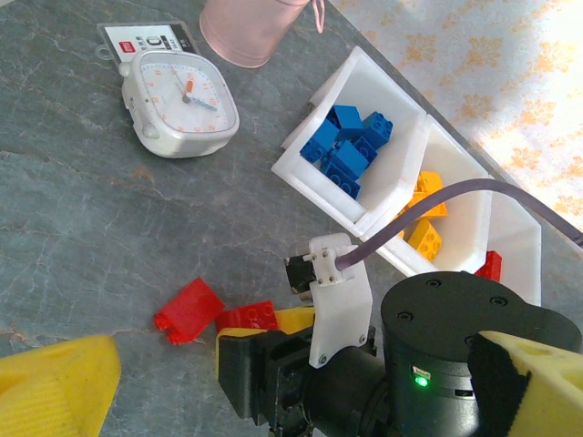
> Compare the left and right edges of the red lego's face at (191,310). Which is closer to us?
Left
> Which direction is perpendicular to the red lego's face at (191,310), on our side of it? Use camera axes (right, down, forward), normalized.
[0.51, -0.32, -0.80]
